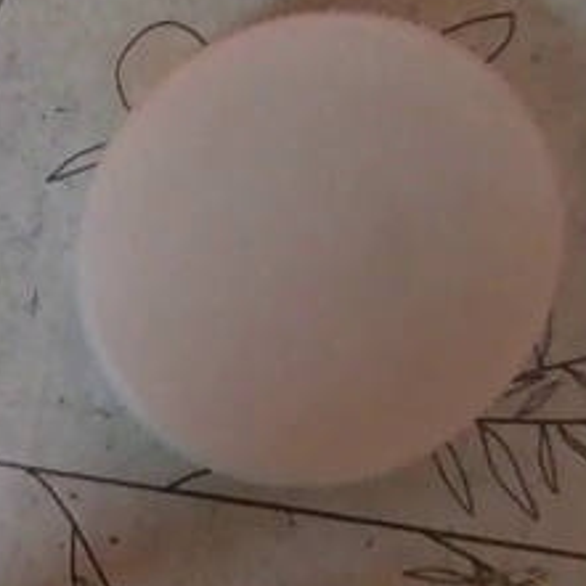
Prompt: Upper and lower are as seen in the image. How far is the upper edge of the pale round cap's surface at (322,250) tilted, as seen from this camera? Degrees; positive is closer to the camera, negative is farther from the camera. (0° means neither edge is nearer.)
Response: -4

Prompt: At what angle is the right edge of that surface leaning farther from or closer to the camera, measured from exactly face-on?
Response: 8° farther

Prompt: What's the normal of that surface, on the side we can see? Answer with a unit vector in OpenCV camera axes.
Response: (0.12, -0.04, -0.99)

